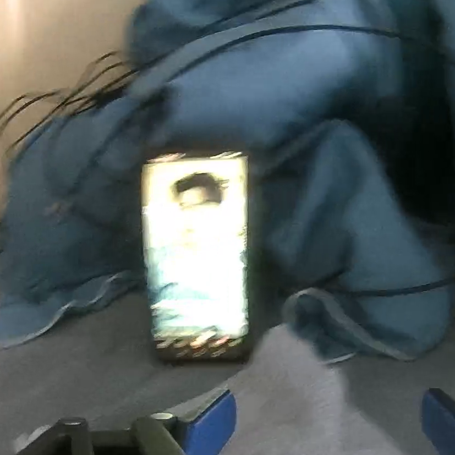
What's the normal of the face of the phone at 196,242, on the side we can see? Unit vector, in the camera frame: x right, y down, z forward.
[-0.06, 0.08, -1.00]

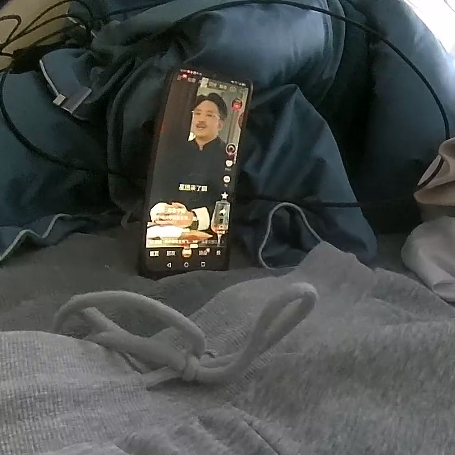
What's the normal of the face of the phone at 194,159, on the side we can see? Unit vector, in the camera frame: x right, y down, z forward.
[0.47, -0.04, -0.88]

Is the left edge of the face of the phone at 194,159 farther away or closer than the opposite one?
closer

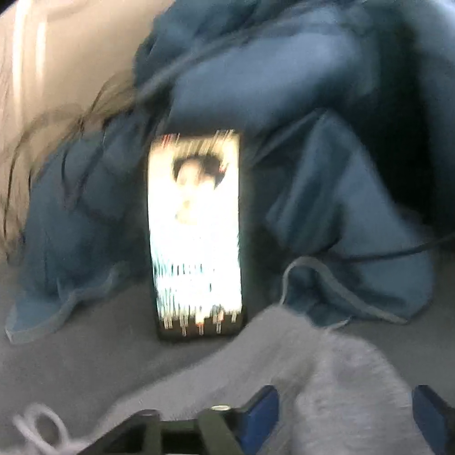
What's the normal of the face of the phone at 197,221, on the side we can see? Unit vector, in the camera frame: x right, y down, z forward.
[-0.04, 0.02, -1.00]

